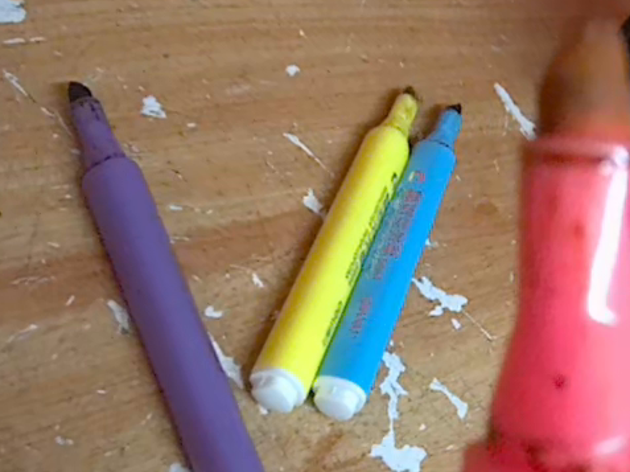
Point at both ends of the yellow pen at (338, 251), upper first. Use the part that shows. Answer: (410, 91) and (266, 410)
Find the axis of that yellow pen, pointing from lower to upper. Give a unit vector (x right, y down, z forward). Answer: x=0.37, y=-0.72, z=0.59
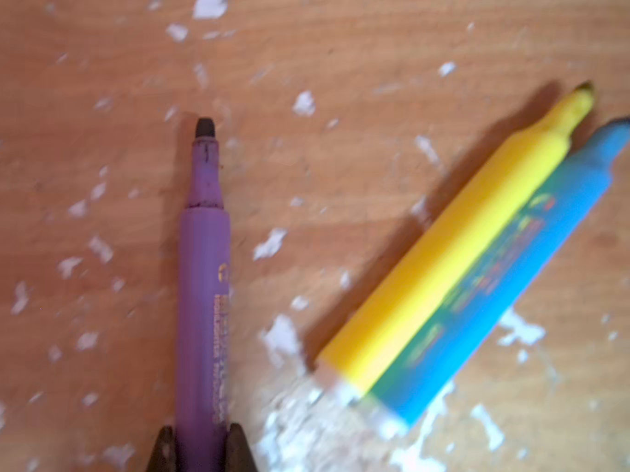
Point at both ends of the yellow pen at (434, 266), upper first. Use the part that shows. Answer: (589, 83) and (328, 390)
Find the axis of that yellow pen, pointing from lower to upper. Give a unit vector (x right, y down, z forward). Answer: x=0.62, y=-0.70, z=0.35
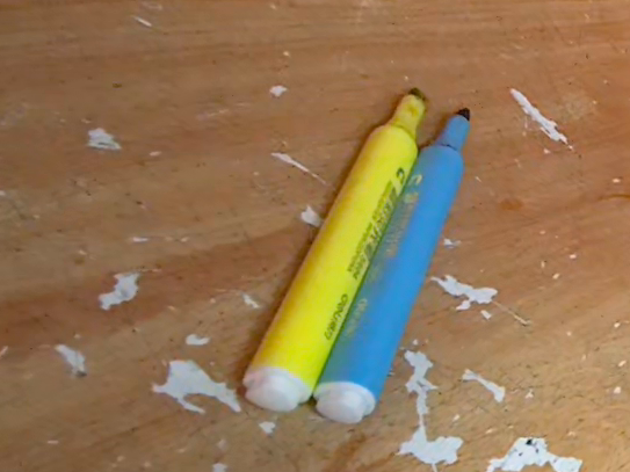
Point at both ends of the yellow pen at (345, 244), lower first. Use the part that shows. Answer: (266, 409) and (418, 90)
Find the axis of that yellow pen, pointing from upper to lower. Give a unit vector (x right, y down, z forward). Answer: x=-0.35, y=0.75, z=-0.56
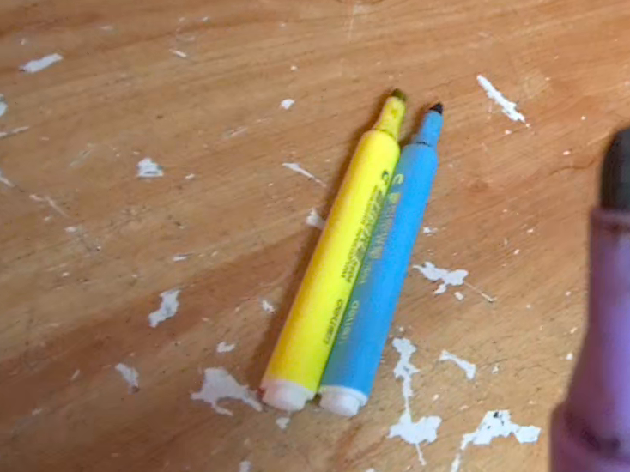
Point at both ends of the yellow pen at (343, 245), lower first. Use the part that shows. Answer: (282, 410) and (400, 91)
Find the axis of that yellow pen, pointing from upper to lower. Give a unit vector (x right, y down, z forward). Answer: x=-0.33, y=0.85, z=-0.40
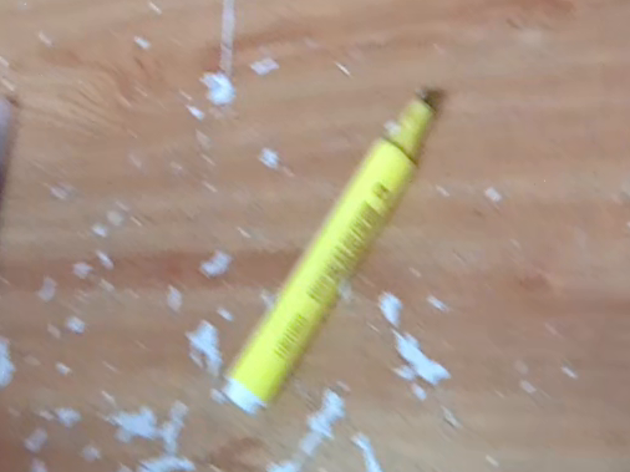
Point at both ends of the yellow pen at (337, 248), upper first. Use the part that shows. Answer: (436, 88) and (238, 406)
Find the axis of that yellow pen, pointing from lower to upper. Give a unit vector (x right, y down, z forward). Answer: x=0.55, y=-0.82, z=0.17
